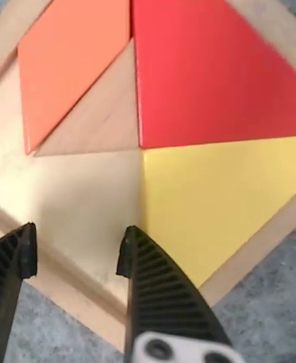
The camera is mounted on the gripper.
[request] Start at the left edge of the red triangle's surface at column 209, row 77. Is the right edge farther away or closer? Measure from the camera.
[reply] farther away
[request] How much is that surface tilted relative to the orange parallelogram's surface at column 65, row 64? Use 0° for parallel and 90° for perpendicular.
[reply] 1 degree
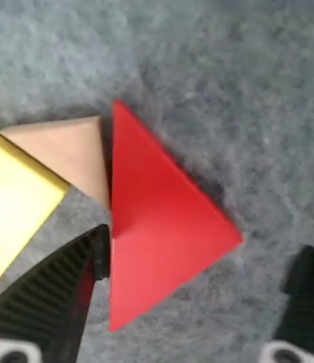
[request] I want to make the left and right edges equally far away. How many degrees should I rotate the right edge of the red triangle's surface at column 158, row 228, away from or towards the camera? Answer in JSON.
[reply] {"turn": "towards", "degrees": 2}
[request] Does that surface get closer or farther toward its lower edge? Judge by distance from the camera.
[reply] farther
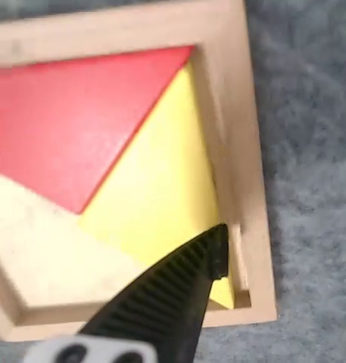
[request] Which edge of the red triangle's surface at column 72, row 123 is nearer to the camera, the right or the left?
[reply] right
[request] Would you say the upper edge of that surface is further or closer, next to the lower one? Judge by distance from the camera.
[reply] closer
